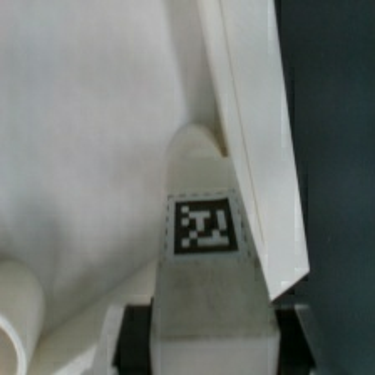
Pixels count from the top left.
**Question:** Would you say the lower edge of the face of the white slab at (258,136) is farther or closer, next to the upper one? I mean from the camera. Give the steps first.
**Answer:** Normal (right, down, forward): [0.05, 0.41, -0.91]
Result: Farther.

